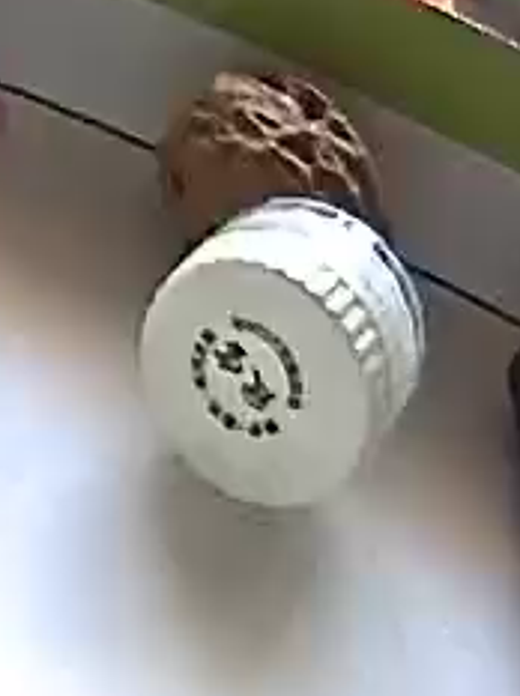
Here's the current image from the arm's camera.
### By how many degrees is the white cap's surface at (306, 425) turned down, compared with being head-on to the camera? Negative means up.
23

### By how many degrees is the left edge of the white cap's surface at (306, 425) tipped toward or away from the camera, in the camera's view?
away by 22°

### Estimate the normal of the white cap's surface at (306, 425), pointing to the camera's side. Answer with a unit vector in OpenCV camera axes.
(-0.37, 0.34, -0.87)

